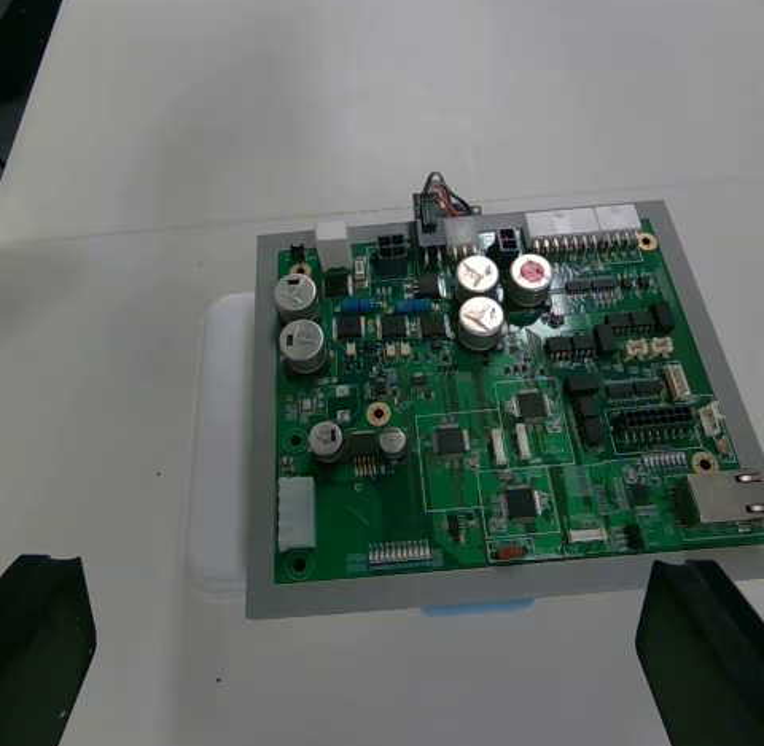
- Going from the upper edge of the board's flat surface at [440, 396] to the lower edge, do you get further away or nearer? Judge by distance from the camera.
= nearer
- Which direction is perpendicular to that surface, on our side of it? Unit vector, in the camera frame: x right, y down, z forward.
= (-0.05, -0.37, -0.93)
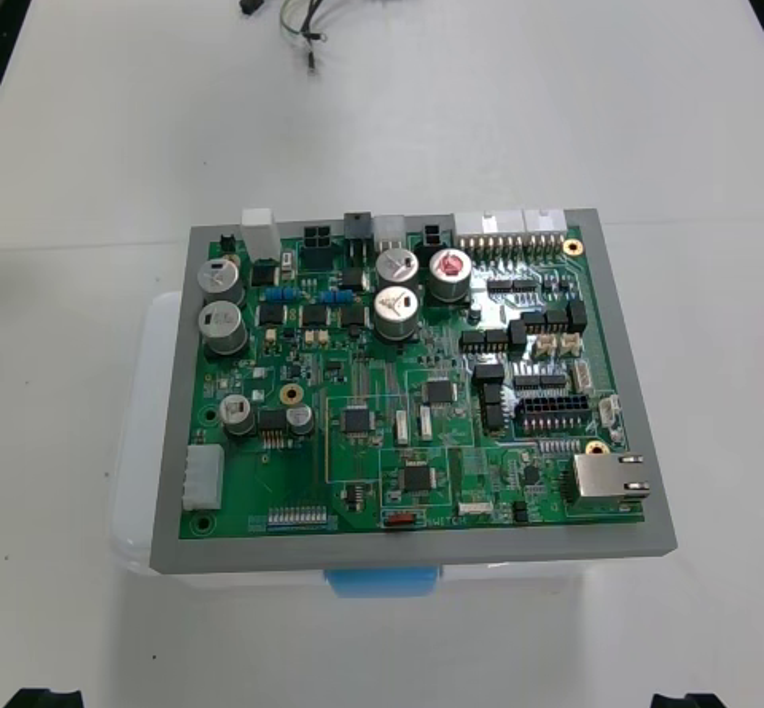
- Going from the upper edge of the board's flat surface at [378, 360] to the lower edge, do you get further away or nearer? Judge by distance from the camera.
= nearer
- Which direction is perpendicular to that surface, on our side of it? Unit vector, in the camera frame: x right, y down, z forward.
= (-0.03, -0.49, -0.87)
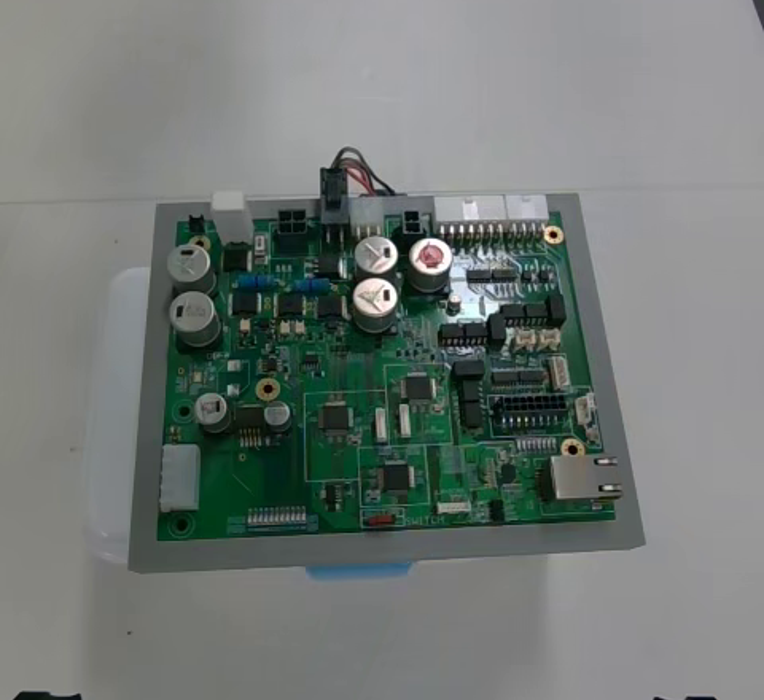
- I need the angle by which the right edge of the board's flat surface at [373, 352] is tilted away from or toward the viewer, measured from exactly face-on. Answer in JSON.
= {"direction": "away", "degrees": 1}
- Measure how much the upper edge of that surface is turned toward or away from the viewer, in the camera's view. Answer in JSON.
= {"direction": "away", "degrees": 24}
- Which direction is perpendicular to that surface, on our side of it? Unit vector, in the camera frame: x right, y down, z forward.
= (0.03, -0.41, -0.91)
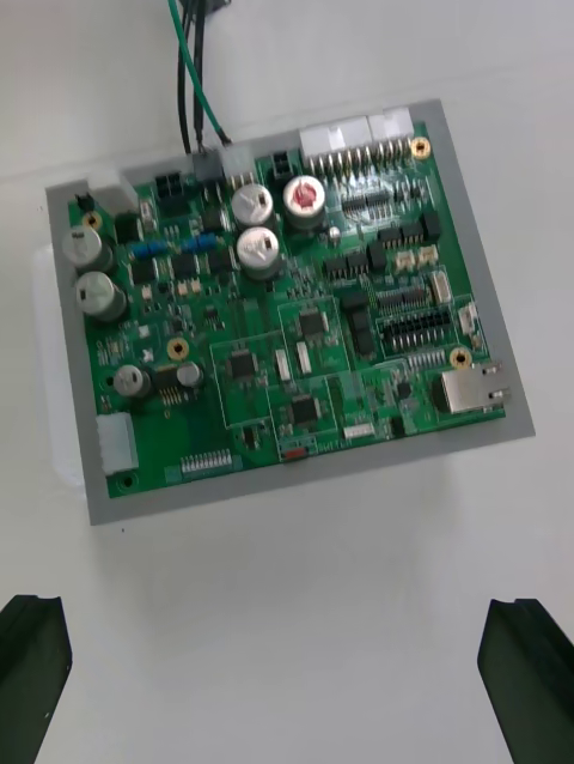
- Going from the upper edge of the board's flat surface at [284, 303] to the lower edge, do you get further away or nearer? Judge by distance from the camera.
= nearer
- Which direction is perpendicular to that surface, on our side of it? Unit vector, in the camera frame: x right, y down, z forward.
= (-0.05, -0.12, -0.99)
